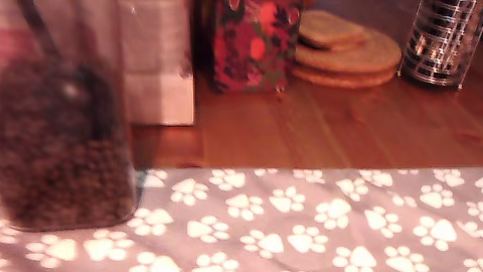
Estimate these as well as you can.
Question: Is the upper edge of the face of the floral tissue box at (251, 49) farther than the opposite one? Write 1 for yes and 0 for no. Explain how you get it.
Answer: Normal (right, down, forward): (0.22, 0.48, -0.85)
Result: 0

